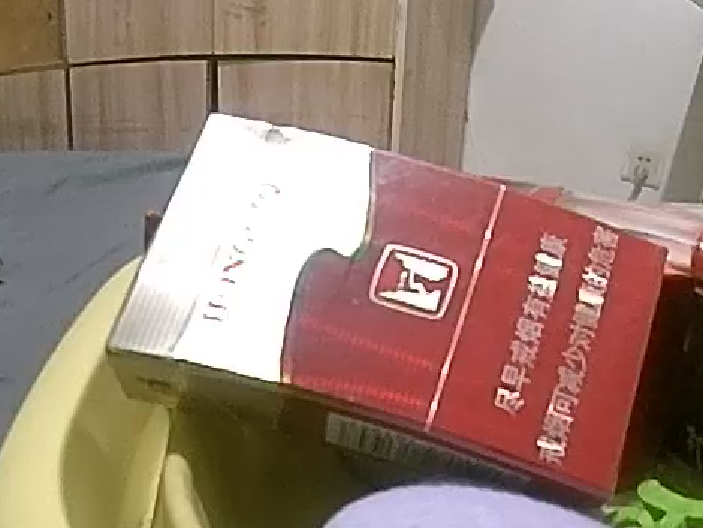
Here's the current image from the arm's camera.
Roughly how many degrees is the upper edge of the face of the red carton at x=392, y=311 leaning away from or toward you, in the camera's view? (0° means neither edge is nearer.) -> 28 degrees away.
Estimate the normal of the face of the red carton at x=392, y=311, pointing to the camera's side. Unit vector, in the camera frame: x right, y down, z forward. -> (0.06, -0.52, -0.85)
